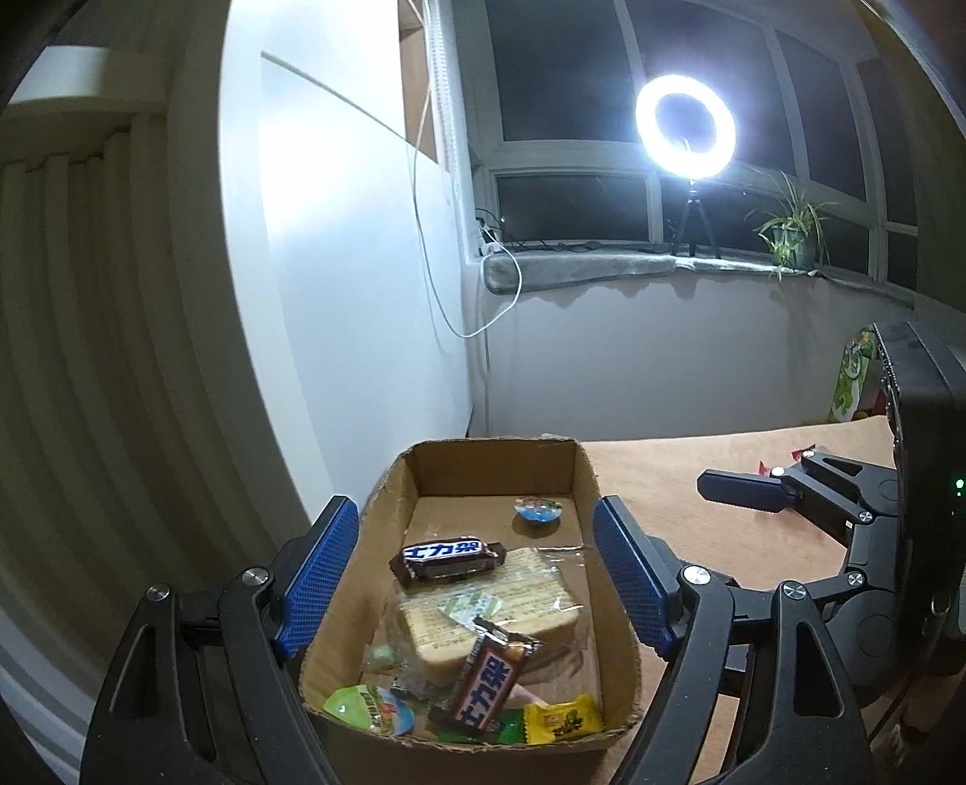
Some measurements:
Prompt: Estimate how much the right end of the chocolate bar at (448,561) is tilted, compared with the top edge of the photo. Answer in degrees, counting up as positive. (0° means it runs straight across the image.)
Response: 8

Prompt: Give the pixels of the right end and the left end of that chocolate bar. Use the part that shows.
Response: (506,551) and (390,567)

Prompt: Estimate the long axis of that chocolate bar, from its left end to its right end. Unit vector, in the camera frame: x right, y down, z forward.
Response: x=0.96, y=-0.06, z=0.26

